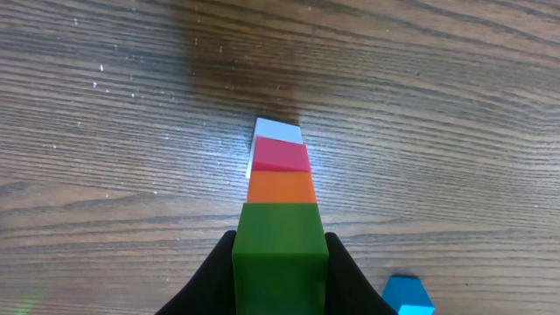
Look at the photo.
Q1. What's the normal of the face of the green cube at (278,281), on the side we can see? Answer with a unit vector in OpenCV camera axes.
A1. [-0.01, 0.18, -0.98]

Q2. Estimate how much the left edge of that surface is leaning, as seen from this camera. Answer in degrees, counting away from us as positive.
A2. 1

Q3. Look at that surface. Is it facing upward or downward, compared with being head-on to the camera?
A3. Downward.

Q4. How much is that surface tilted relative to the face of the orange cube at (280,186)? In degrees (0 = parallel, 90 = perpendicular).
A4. 71 degrees.

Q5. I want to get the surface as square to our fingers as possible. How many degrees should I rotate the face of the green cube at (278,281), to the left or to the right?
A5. 0 degrees.

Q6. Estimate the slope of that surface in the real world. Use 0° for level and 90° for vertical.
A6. 15 degrees.

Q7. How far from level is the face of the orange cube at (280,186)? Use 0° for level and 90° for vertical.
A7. 87 degrees.

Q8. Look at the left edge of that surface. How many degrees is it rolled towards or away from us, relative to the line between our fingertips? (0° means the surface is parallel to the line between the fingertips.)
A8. Towards us by 1 degree.

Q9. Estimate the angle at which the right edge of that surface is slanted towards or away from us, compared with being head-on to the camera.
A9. Away from us by 3 degrees.

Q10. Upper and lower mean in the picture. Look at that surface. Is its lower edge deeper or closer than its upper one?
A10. Closer.

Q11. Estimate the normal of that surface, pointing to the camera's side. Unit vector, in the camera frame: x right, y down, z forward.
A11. [0.03, -0.87, -0.49]

